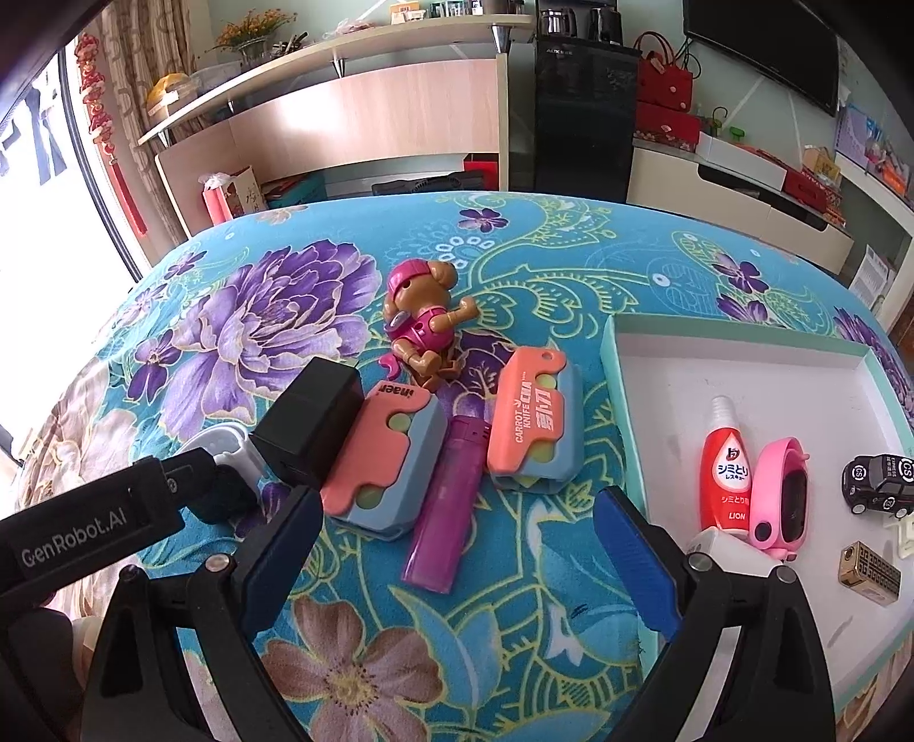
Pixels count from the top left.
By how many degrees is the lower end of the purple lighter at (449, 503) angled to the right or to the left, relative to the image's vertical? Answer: 16° left.
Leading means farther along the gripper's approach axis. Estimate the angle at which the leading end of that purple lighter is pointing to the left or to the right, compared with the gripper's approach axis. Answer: 18° right.
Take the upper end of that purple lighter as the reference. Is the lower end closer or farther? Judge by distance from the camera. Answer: Closer.
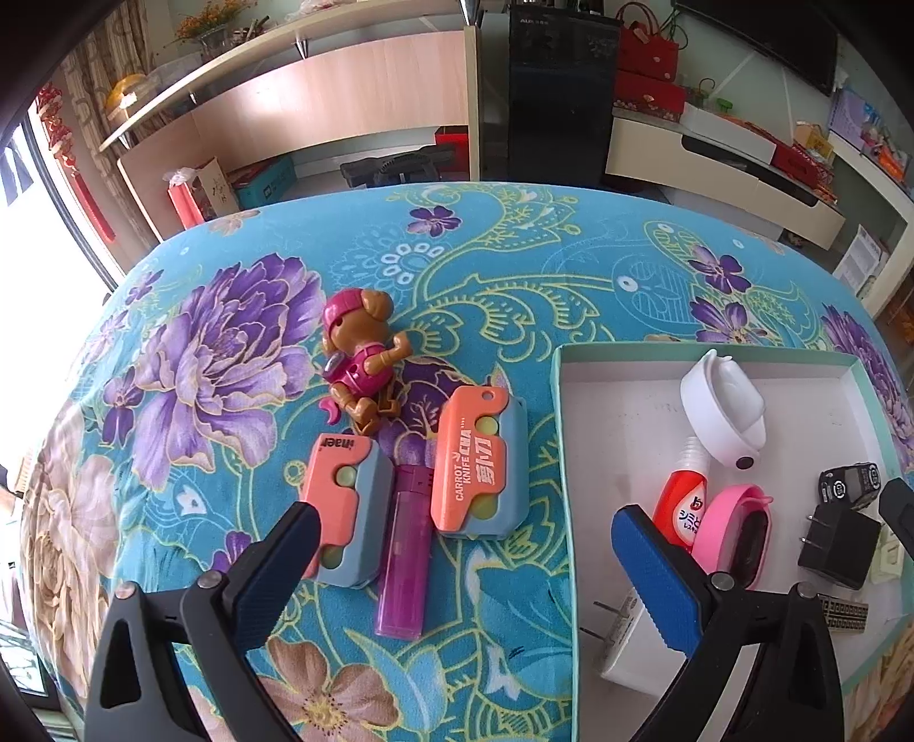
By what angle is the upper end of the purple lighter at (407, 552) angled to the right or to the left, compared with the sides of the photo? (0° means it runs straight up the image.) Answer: 6° right.
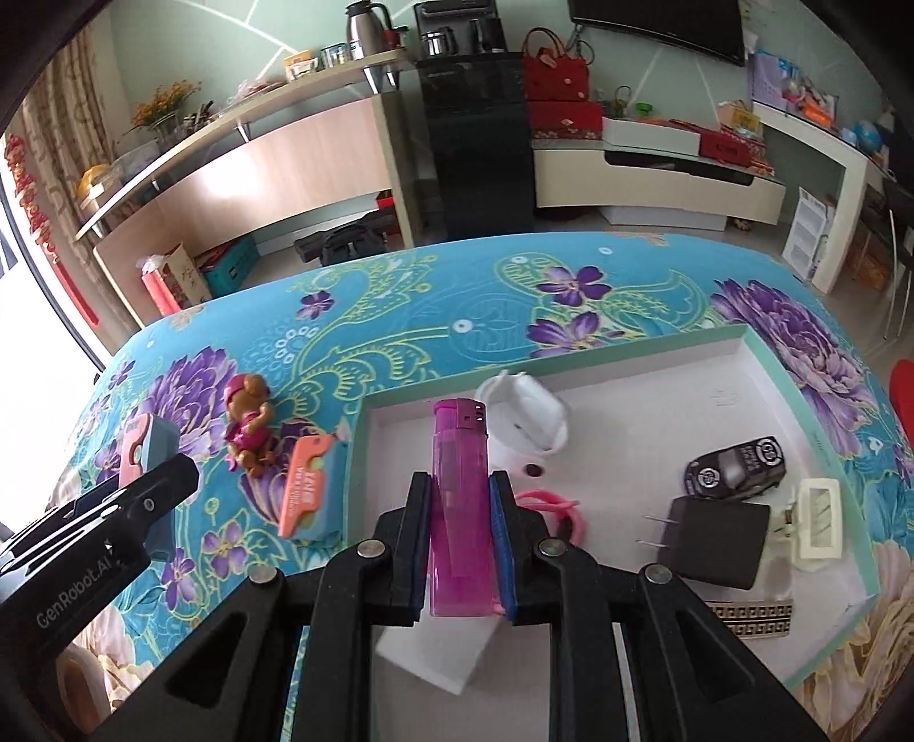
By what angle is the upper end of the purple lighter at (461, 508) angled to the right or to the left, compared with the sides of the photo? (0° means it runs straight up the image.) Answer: 2° left.
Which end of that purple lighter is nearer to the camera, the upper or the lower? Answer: Lower.
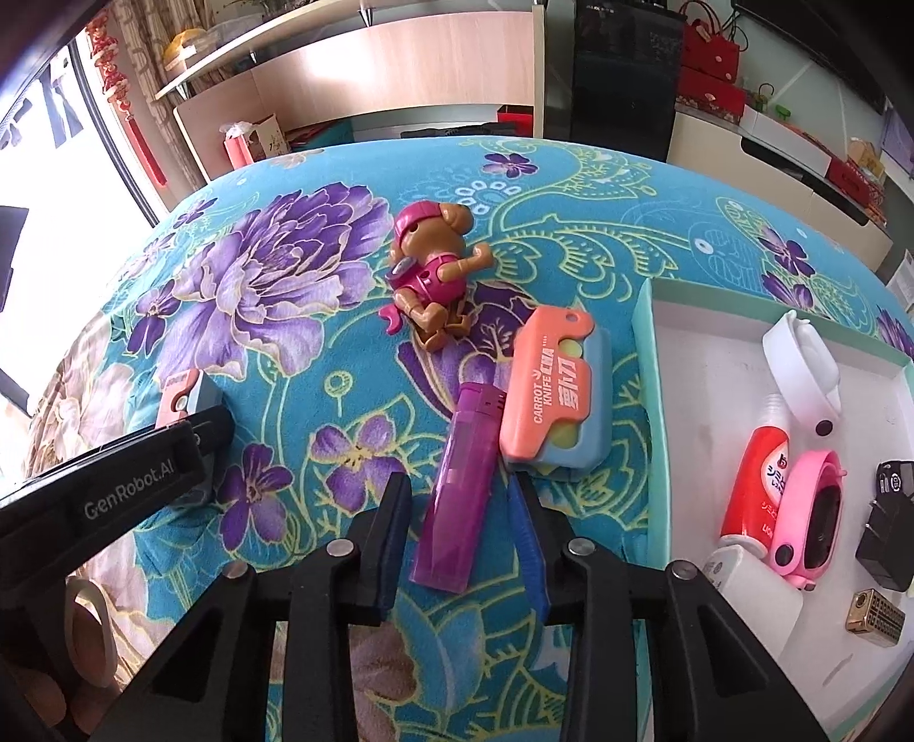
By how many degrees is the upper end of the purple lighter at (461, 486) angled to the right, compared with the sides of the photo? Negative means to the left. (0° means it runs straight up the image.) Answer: 14
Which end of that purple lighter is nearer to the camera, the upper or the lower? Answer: Lower.
